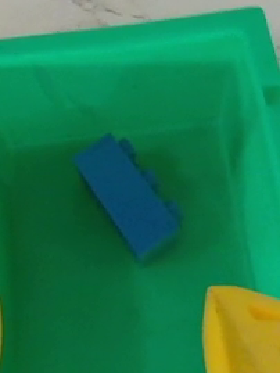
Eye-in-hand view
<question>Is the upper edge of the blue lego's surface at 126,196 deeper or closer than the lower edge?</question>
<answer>Deeper.</answer>
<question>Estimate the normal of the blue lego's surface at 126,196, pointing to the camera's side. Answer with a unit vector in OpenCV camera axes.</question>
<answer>[-0.01, -0.26, -0.97]</answer>
